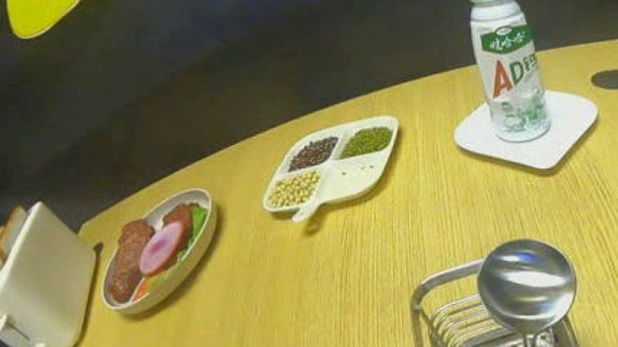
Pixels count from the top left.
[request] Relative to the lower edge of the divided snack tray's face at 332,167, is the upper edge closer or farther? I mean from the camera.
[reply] Farther
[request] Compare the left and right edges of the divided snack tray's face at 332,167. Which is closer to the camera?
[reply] The right edge
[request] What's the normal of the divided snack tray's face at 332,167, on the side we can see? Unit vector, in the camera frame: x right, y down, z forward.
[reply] [-0.45, -0.76, -0.47]
